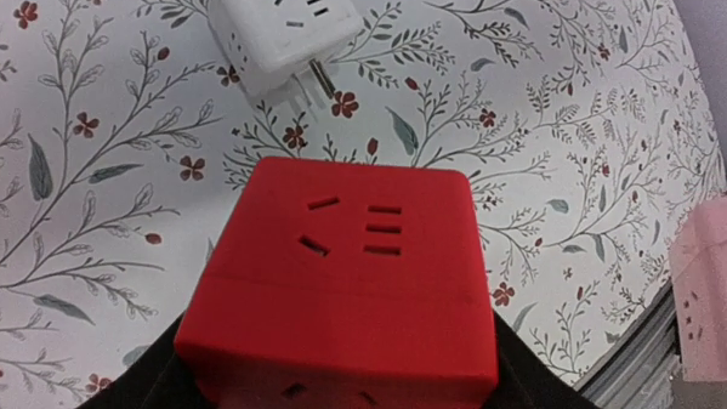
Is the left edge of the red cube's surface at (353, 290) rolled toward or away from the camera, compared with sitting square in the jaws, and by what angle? Toward by 1 degree
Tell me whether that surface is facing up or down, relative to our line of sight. Up
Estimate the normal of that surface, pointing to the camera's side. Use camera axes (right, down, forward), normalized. x=0.05, y=-0.74, z=-0.67
